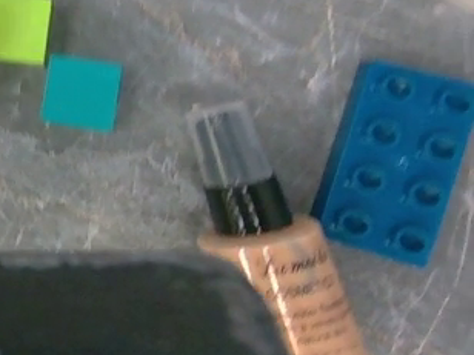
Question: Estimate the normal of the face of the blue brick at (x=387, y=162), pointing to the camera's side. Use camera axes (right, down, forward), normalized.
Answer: x=0.20, y=0.08, z=-0.98

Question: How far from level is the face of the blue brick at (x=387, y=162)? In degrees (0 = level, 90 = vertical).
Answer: 2°.

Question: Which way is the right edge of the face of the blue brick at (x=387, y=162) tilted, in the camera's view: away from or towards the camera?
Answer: Away.

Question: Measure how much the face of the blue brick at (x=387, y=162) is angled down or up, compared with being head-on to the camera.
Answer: Down by 3°.

